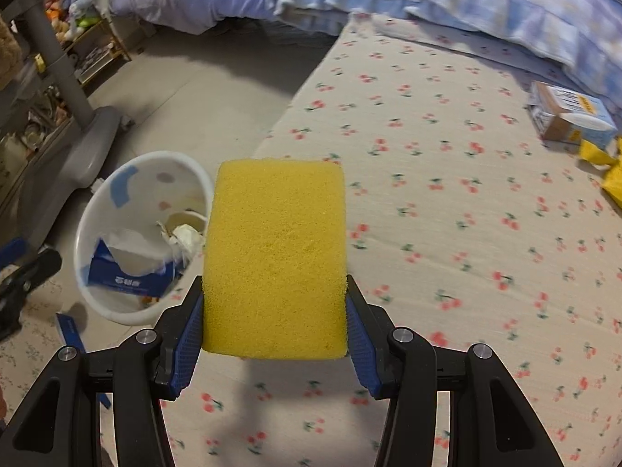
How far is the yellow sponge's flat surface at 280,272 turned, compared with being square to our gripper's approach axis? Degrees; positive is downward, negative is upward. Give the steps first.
Normal (right, down, forward): [0.09, -0.23, -0.97]
Fingers: [-0.12, -0.33, 0.94]
Result: -33
